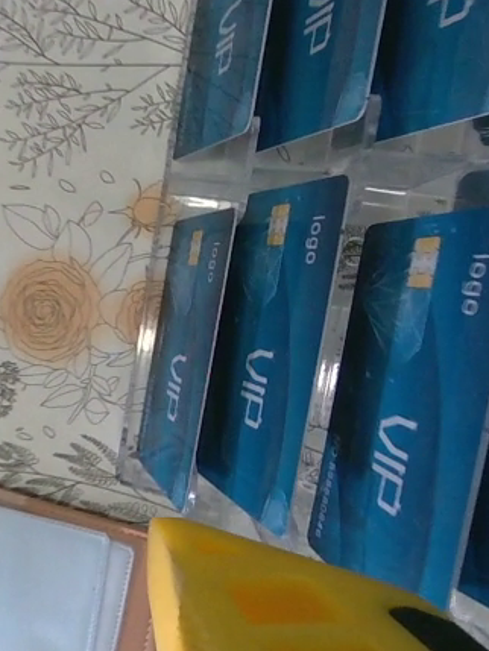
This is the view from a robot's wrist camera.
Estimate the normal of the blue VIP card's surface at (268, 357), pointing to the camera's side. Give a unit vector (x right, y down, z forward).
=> (-0.84, -0.10, -0.54)
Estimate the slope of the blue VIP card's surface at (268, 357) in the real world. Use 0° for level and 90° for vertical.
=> 58 degrees
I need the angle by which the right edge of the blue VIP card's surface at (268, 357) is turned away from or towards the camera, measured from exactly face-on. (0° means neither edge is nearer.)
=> towards the camera by 55 degrees
